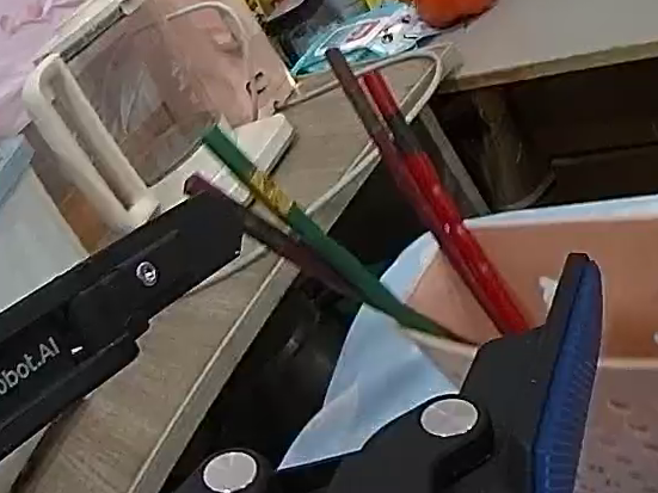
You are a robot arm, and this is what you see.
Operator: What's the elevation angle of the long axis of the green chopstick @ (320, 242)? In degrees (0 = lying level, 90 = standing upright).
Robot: 79°
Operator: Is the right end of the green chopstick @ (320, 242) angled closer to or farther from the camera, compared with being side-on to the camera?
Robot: farther
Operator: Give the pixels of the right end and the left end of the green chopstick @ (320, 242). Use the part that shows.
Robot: (442, 346) and (206, 130)
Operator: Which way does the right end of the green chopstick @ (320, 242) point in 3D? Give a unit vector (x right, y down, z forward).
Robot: (0.70, 0.61, 0.37)
